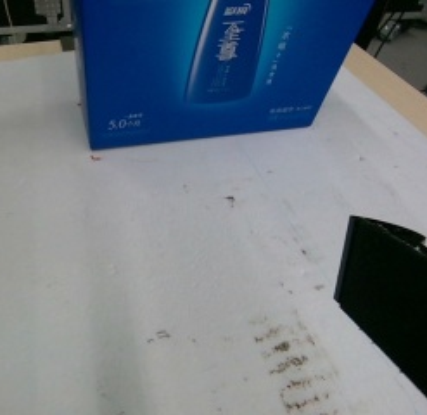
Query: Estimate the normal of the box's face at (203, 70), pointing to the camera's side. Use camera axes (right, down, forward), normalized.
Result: (0.32, 0.75, -0.58)
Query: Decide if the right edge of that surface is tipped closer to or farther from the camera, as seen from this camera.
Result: farther
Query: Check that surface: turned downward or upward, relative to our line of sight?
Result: down
